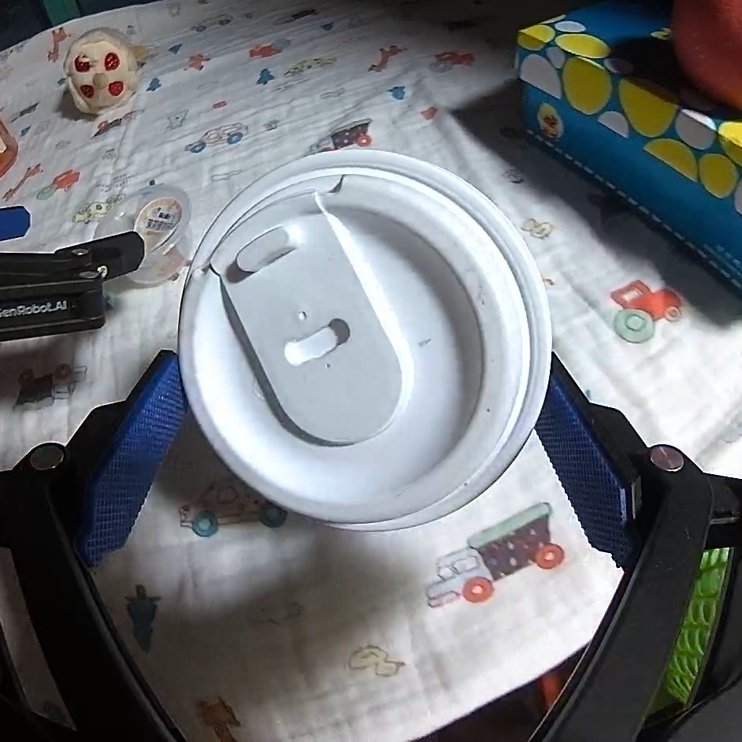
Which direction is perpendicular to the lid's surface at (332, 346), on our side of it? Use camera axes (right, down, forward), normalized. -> x=-0.19, y=0.10, z=-0.98
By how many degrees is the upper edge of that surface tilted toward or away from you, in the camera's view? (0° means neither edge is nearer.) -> 3° toward
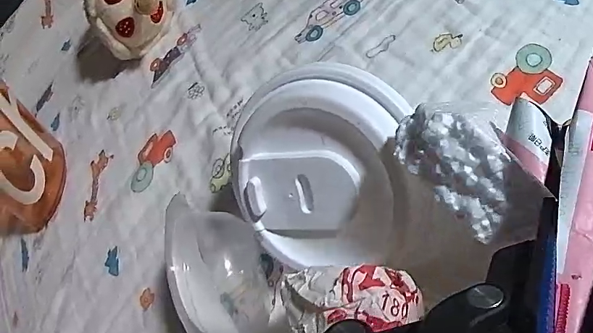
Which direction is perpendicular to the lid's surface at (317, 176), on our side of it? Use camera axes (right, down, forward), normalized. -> x=-0.31, y=0.22, z=-0.93
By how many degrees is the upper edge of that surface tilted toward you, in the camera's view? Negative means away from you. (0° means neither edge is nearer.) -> 14
